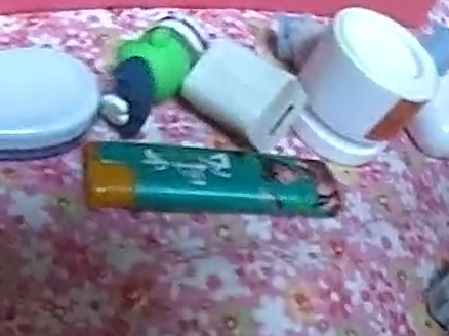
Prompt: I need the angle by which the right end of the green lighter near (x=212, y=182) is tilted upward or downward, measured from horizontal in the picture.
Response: down by 4 degrees

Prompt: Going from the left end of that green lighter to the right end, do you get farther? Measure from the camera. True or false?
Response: true

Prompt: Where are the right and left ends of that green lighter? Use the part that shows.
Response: (x=341, y=194) and (x=81, y=175)

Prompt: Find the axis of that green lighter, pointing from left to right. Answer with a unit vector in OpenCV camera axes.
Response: x=0.92, y=0.07, z=0.38

